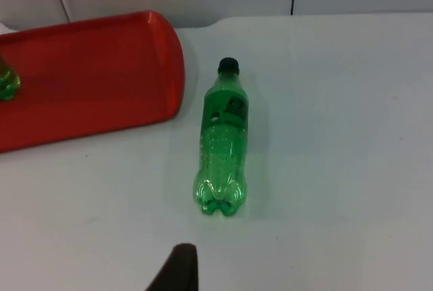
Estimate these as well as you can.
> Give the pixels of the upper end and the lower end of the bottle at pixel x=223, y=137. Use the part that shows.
x=230, y=58 and x=216, y=214
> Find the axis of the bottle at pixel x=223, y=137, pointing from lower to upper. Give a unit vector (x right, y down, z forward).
x=0.09, y=-0.82, z=0.57
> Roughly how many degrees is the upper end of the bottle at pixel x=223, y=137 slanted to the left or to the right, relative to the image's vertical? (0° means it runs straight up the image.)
5° to the right.
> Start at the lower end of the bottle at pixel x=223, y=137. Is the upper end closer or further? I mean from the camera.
Further.
